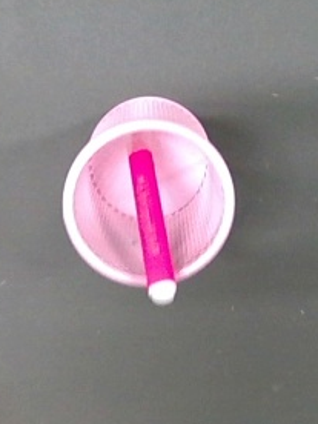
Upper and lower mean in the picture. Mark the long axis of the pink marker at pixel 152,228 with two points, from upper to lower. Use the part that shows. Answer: 138,149 and 165,304
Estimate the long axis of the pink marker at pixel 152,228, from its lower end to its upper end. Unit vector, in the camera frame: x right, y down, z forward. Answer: (-0.15, -0.82, 0.55)
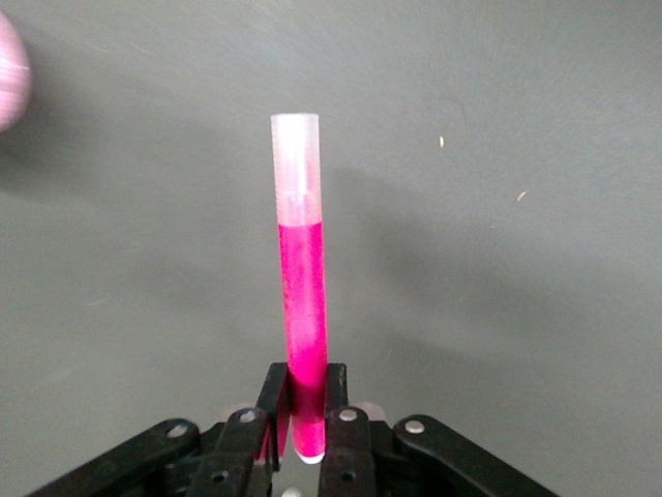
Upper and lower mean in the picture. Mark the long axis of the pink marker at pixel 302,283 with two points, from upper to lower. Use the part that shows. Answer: 293,114 and 311,463
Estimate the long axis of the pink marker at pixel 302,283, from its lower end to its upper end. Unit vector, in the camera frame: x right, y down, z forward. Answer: (-0.04, -0.99, -0.15)
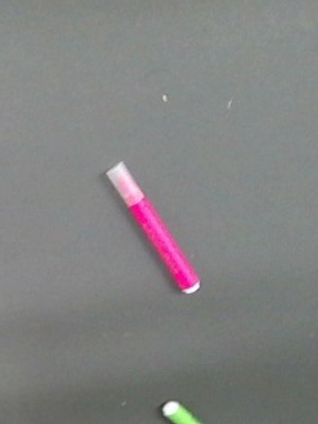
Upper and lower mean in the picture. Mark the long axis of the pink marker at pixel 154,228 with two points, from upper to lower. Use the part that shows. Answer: 113,167 and 195,290
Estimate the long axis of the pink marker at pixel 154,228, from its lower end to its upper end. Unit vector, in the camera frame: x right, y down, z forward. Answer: (-0.54, -0.81, -0.22)
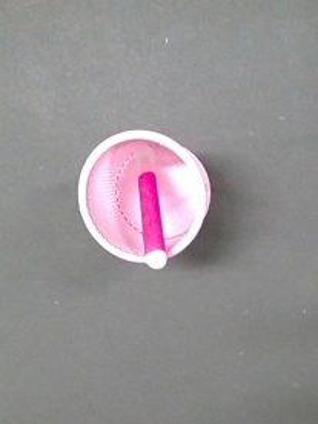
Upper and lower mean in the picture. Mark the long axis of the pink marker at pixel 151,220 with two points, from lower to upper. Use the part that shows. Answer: 157,268 and 146,171
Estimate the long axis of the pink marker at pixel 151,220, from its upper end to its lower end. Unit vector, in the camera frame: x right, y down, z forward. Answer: (0.07, 0.66, -0.75)
